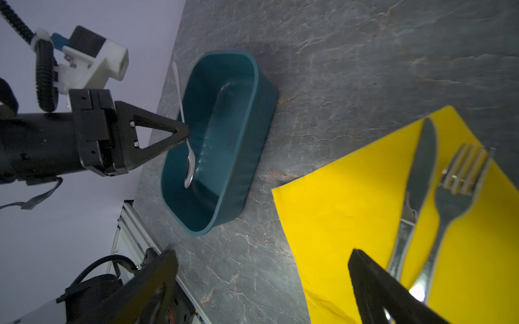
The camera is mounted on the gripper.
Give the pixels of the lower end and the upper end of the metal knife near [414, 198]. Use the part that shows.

[394, 278] and [434, 118]

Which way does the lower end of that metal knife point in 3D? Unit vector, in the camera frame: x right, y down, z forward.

(-0.26, 0.97, 0.03)

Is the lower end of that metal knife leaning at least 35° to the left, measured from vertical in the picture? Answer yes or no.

no

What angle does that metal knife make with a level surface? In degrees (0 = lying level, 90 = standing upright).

1°

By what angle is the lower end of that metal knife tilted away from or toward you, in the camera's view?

0°

